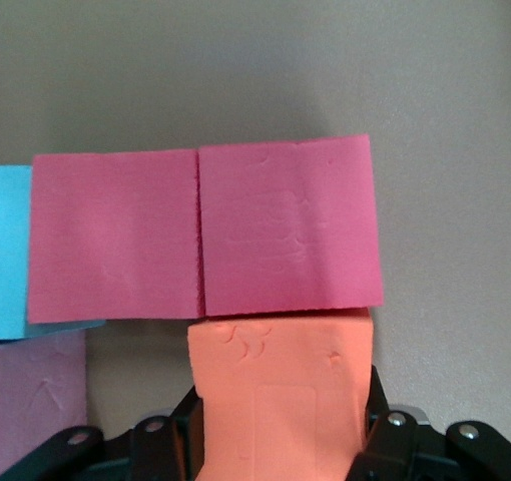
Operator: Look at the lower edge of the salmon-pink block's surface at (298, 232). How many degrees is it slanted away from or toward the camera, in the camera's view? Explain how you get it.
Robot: Normal (right, down, forward): [-0.16, -0.11, -0.98]
Result: 7° toward
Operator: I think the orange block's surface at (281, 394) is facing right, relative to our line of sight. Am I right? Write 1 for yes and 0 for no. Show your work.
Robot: Normal (right, down, forward): [-0.21, 0.02, -0.98]
Result: 0
